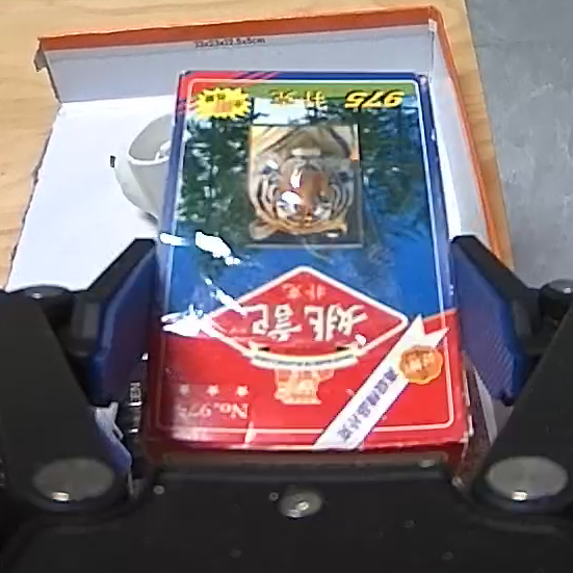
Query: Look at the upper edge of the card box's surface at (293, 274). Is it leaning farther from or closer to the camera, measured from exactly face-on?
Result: Farther from the camera.
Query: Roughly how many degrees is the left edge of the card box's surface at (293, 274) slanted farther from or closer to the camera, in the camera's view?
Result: 1 deg farther from the camera.
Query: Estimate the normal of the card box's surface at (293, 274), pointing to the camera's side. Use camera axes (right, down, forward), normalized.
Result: (-0.02, -0.48, -0.88)
